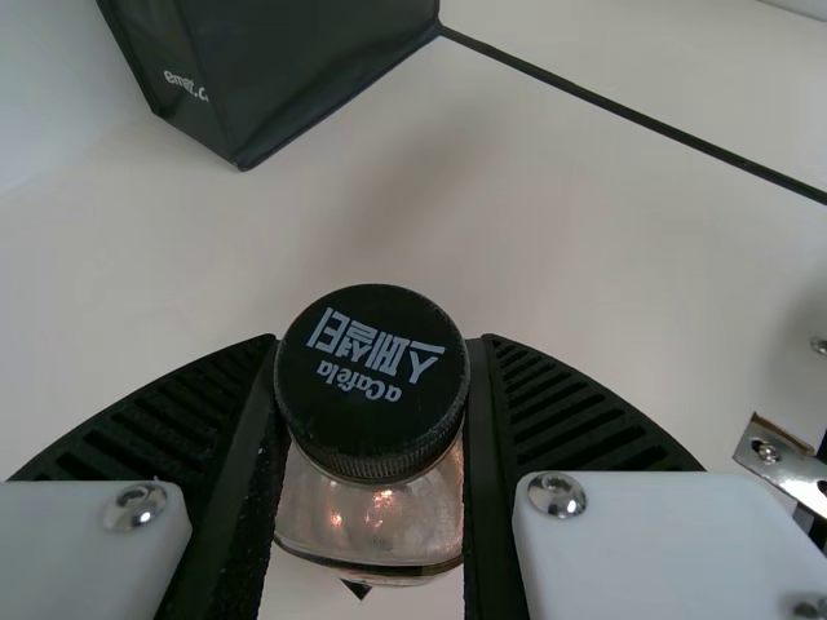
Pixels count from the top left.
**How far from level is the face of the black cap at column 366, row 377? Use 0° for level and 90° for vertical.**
2°

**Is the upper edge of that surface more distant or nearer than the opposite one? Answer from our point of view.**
More distant

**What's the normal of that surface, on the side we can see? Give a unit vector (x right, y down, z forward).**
(0.01, -0.56, -0.83)

